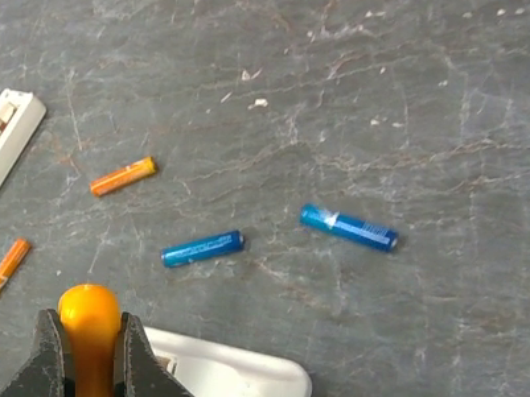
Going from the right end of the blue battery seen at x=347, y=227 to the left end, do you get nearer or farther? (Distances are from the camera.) Farther.
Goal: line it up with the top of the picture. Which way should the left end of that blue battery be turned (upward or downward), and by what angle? Turn it 18 degrees downward.
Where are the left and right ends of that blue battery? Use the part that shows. x=300, y=212 and x=396, y=243
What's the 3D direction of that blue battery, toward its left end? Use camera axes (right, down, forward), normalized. x=-0.89, y=-0.30, z=0.33
